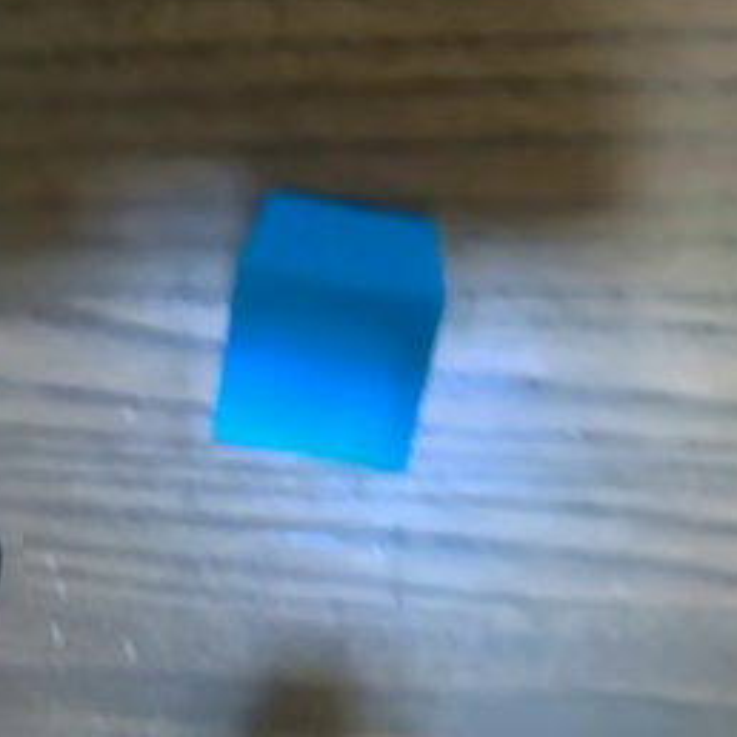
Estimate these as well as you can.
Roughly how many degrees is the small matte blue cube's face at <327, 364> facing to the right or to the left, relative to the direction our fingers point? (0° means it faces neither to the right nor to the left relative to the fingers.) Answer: 2° right
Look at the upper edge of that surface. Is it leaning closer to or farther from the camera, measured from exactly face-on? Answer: closer
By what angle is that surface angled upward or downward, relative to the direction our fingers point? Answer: 8° up
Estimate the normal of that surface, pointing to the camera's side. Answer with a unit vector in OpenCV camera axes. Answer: [0.00, 0.47, -0.88]
